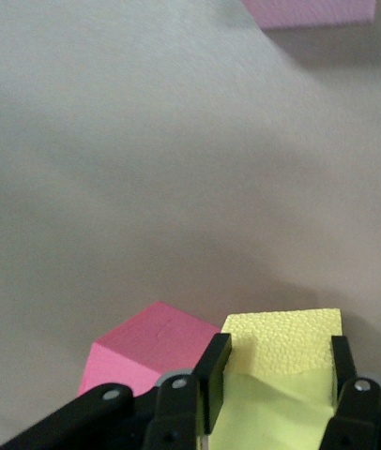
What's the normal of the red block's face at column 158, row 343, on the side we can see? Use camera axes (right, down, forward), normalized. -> (0.29, -0.91, -0.29)
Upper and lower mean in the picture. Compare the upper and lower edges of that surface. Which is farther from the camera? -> upper
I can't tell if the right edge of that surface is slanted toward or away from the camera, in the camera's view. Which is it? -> away
